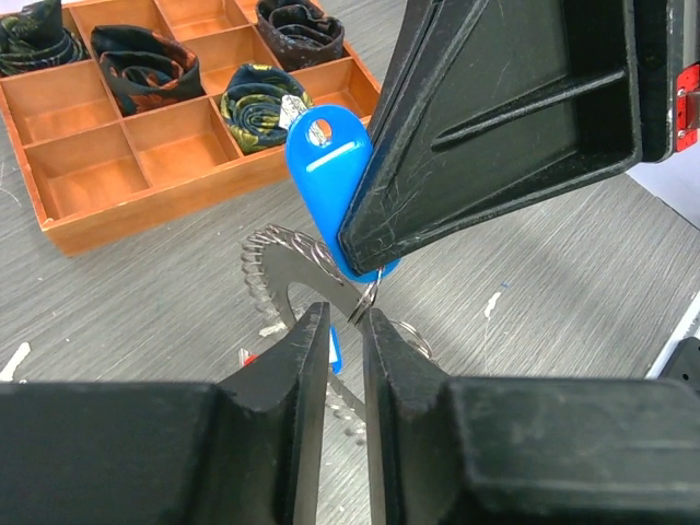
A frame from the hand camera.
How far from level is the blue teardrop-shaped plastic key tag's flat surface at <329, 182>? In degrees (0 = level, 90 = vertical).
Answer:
44°.
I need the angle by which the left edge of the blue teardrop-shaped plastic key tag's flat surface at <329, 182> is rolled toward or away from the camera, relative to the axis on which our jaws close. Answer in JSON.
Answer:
{"direction": "toward", "degrees": 22}
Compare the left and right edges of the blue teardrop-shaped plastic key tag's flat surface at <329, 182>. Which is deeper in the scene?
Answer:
The right edge.
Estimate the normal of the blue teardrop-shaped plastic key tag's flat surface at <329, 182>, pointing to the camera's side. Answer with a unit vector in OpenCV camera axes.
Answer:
x=0.38, y=0.28, z=-0.88
